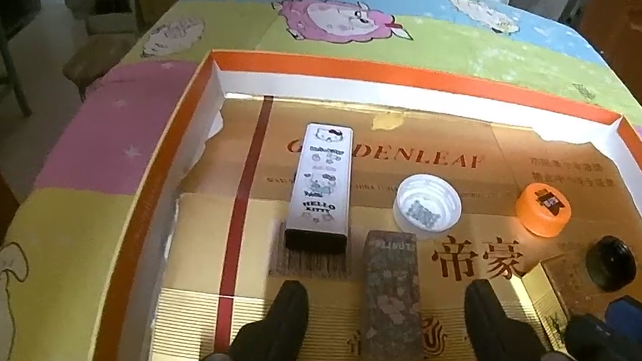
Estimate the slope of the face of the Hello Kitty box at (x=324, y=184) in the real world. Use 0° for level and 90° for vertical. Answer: 6°.
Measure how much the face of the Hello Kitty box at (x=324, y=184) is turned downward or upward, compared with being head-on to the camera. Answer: 48° upward.
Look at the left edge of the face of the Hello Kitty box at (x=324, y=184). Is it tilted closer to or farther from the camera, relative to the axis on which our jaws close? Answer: Closer to the camera.
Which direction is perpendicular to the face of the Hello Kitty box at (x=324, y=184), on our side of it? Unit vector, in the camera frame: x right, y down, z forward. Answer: x=0.07, y=-0.74, z=-0.66
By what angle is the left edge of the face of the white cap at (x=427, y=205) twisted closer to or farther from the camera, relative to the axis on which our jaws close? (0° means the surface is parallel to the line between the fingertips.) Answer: 10° closer to the camera.
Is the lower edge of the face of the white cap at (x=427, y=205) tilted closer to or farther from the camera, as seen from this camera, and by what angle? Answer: 29° closer to the camera.
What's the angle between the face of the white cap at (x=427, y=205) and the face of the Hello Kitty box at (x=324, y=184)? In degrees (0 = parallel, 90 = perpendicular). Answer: 17°.
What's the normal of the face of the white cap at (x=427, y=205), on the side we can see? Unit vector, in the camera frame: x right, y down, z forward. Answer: x=0.04, y=-0.52, z=-0.85
